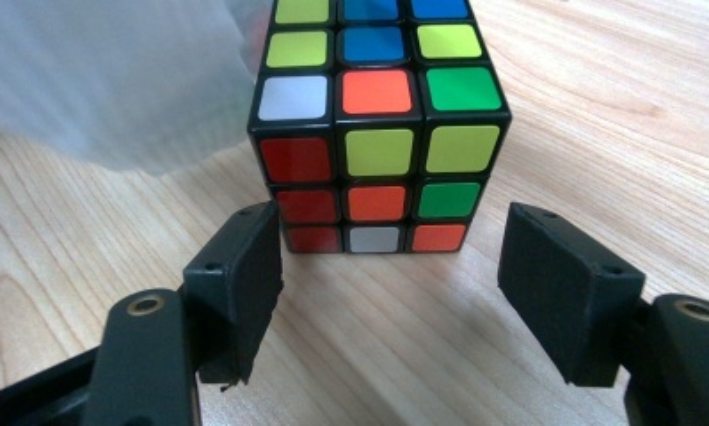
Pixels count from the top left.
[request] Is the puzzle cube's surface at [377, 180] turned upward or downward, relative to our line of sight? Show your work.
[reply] Normal (right, down, forward): (0.00, 0.79, -0.61)
Result: Downward
